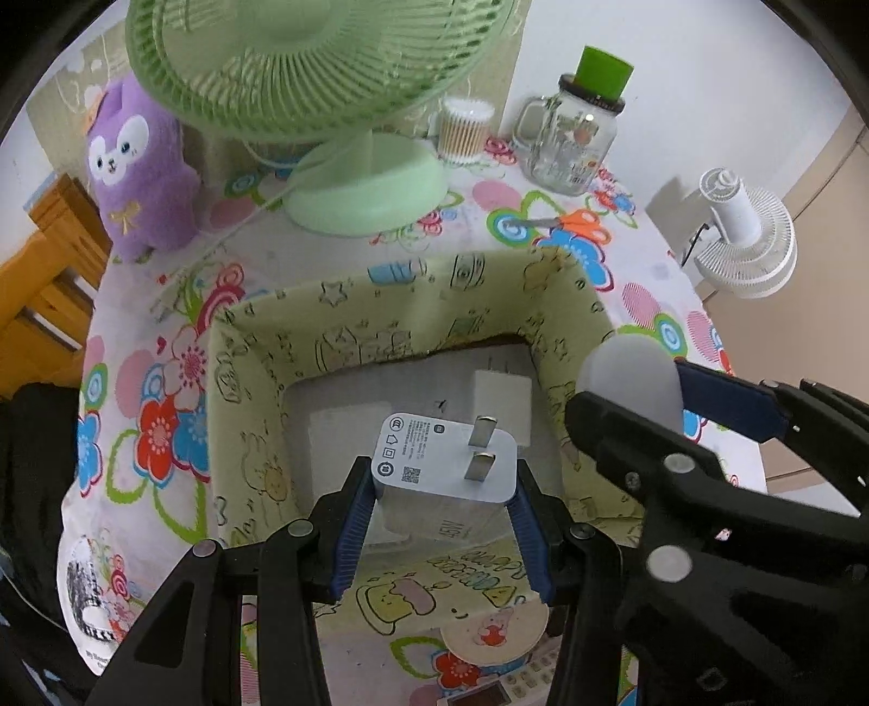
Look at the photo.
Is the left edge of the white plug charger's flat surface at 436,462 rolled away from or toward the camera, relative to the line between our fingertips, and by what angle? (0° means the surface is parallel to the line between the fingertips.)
Toward by 3 degrees.
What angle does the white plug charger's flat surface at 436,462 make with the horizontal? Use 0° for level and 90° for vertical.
20 degrees.
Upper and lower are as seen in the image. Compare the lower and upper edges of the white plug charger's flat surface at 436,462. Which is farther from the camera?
Upper.
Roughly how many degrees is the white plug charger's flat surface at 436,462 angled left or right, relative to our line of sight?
Right by 4 degrees.
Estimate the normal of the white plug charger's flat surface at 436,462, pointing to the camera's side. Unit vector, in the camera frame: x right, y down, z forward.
x=0.05, y=-0.70, z=-0.71
